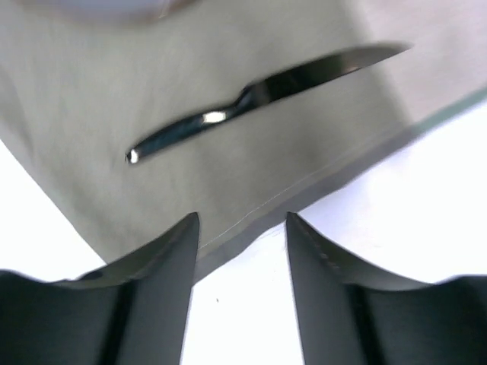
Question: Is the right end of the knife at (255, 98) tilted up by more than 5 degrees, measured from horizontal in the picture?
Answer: yes

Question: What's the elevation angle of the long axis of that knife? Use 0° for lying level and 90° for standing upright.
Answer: 0 degrees

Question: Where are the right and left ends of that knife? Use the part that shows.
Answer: (405, 34) and (123, 155)

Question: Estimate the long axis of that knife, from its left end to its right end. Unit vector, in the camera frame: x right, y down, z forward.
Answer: x=0.92, y=-0.38, z=-0.07

